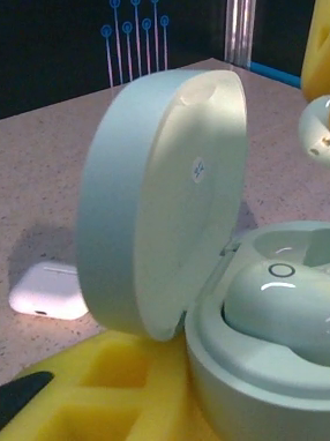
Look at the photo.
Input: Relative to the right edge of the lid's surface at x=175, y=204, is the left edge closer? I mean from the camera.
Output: yes
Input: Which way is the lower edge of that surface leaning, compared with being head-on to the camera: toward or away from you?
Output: away
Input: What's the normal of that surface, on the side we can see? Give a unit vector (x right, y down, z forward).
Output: x=0.94, y=0.11, z=-0.33
